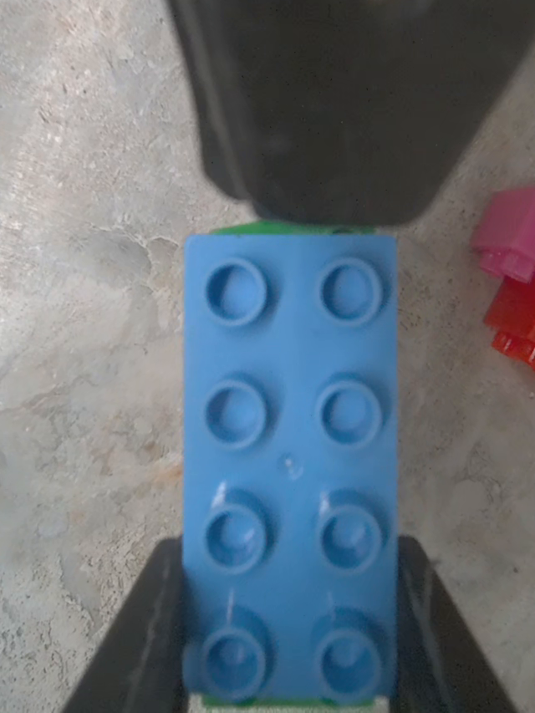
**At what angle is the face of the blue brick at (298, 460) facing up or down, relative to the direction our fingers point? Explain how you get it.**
Normal (right, down, forward): x=-0.10, y=0.11, z=-0.99
Fingers: x=0.03, y=-0.61, z=0.79
Result: up by 31°

